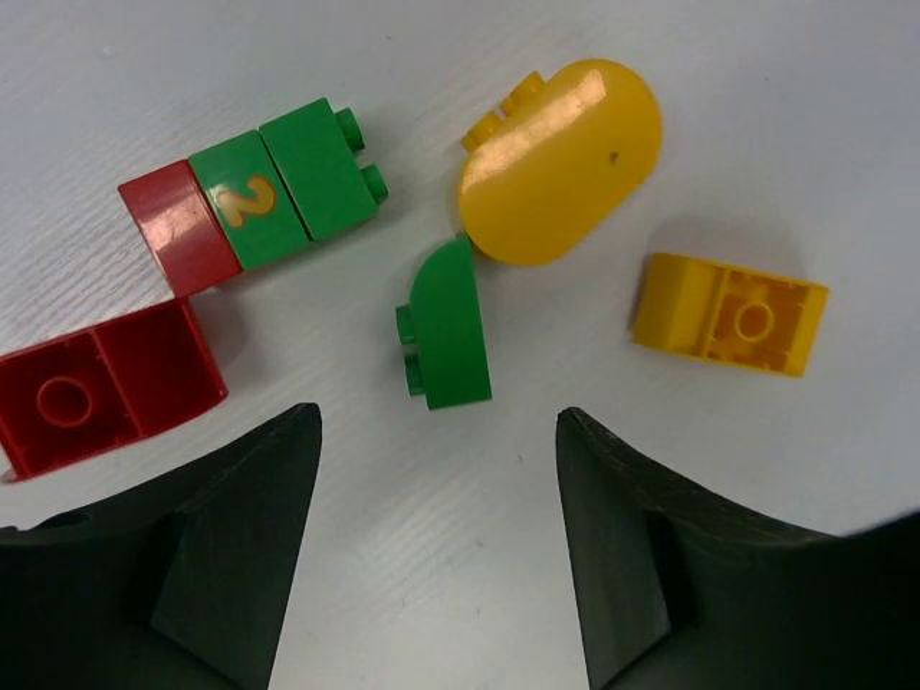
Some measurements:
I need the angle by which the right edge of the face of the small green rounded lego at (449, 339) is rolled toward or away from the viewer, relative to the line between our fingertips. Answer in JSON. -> {"direction": "away", "degrees": 5}
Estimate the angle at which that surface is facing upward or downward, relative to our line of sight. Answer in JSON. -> {"direction": "down", "degrees": 12}
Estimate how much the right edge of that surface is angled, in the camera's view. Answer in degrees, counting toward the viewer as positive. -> -4
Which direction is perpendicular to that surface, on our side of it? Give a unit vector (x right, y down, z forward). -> [0.09, 0.21, -0.97]
